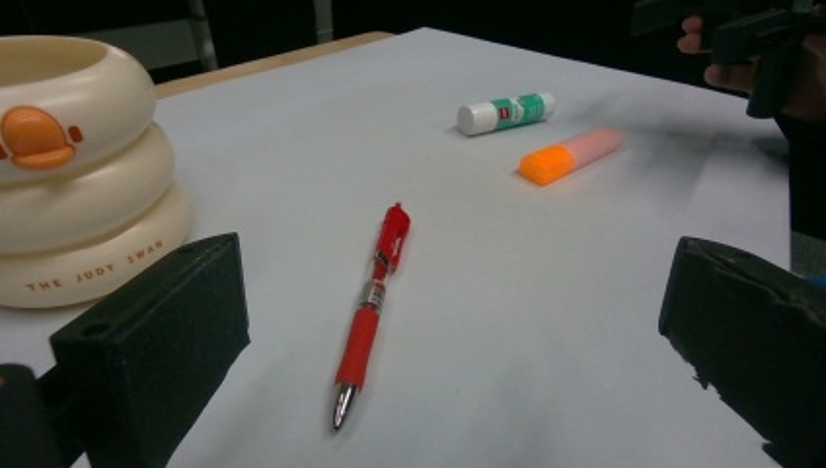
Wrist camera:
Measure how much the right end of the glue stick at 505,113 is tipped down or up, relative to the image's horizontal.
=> Up by 10 degrees.
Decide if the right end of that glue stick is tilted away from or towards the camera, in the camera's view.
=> Away.
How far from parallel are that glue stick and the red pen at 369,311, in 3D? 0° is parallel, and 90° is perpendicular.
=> 52 degrees.
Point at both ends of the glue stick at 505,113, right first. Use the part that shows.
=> 554,104 and 457,122
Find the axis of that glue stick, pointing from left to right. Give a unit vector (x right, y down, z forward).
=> [0.87, -0.26, 0.42]
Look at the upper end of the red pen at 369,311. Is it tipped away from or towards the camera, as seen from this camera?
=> Away.
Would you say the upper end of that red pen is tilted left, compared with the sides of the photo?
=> No.
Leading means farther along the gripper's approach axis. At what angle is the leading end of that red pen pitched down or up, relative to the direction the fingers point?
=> Up by 19 degrees.
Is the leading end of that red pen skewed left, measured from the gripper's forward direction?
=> No.
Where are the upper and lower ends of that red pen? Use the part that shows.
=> 402,204 and 333,429
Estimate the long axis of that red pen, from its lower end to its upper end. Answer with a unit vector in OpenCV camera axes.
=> [0.14, -0.59, 0.80]
